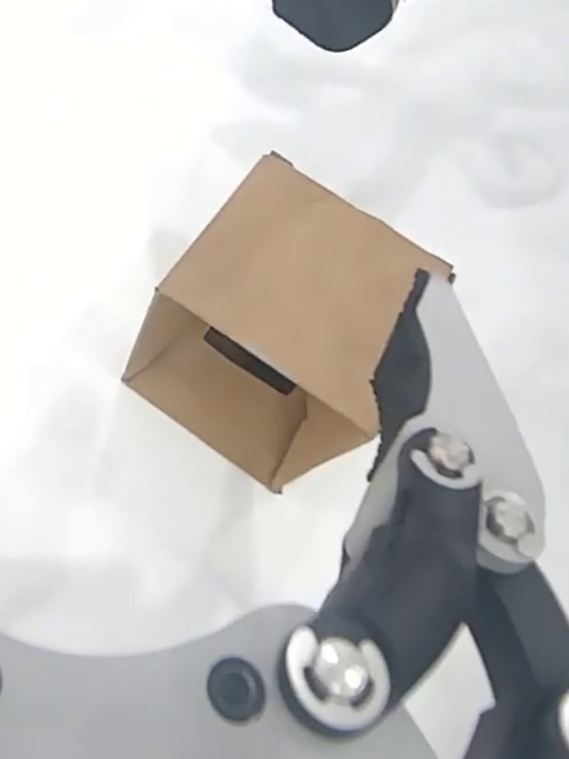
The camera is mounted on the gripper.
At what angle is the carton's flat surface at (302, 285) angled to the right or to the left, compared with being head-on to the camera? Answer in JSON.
{"direction": "right", "degrees": 22}

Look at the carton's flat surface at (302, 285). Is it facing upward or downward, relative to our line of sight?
Up

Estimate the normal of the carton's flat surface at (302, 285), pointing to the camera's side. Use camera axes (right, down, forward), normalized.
[0.32, -0.30, -0.90]

